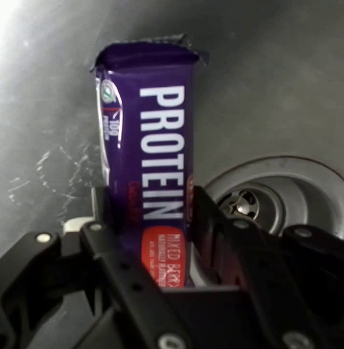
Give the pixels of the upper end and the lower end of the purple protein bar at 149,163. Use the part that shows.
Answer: 137,39 and 161,287
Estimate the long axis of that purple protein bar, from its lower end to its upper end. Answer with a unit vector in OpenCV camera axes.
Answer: x=-0.07, y=-0.94, z=-0.35
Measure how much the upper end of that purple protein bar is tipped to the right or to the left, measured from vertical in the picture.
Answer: 5° to the left.
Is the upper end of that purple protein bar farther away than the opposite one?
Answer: No.
